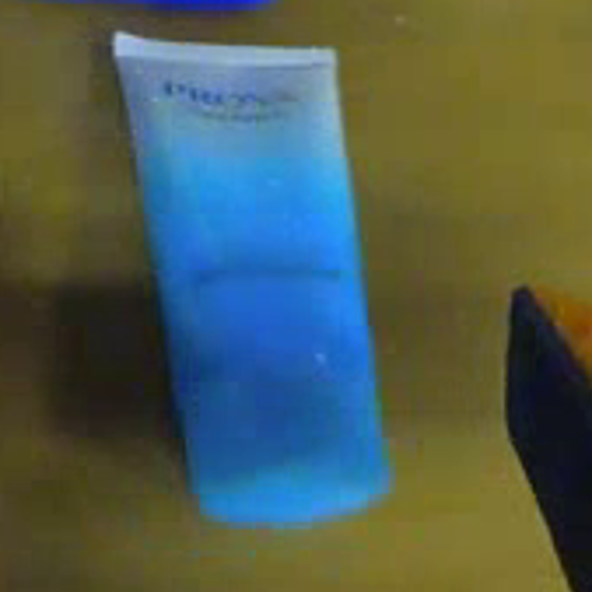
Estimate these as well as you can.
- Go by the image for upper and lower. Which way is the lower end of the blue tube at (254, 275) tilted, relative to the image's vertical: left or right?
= right
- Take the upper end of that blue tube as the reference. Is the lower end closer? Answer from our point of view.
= yes
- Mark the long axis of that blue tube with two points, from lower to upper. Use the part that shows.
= (305, 526) and (206, 20)
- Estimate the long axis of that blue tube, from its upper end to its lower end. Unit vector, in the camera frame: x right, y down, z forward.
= x=0.17, y=0.91, z=-0.38
